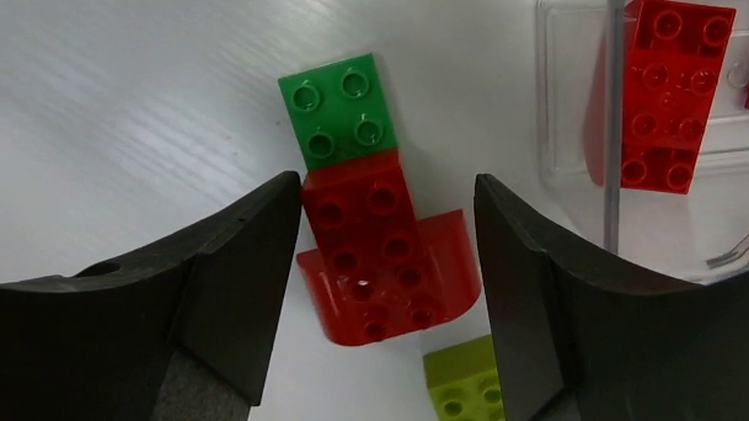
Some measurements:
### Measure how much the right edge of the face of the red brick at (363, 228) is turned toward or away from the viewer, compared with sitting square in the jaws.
5° away

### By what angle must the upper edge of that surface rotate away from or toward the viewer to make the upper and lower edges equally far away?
turn it 29° away from the viewer

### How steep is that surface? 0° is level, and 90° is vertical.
3°

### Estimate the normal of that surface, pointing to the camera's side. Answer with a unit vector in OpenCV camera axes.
(0.02, 0.45, -0.89)

